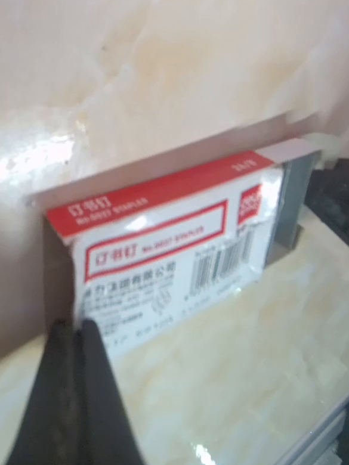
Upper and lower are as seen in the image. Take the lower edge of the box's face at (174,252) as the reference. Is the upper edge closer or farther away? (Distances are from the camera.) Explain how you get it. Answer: Normal (right, down, forward): (0.65, 0.47, -0.59)
Result: closer
